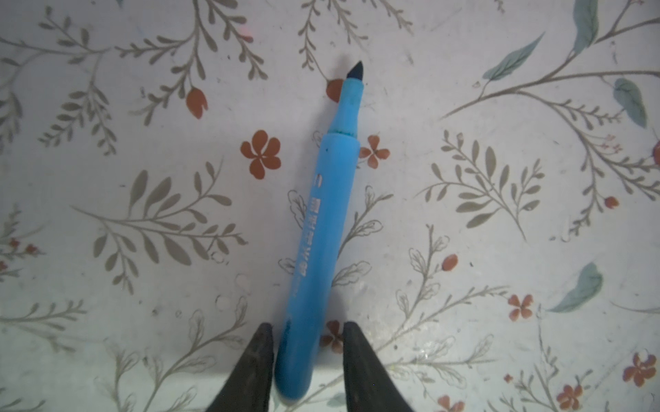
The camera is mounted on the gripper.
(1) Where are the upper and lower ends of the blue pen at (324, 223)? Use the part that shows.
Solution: (357, 61) and (287, 401)
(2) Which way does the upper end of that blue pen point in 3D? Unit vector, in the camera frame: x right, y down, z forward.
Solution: (0.22, -0.98, -0.04)
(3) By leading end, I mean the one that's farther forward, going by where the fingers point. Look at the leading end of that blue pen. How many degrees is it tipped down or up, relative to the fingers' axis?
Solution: 67° up
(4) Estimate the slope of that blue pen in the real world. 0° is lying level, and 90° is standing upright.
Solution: 1°
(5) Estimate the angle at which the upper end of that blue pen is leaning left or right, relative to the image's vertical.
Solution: 12° right
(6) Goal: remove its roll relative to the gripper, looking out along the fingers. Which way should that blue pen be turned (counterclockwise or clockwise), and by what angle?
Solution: turn it 13° counterclockwise
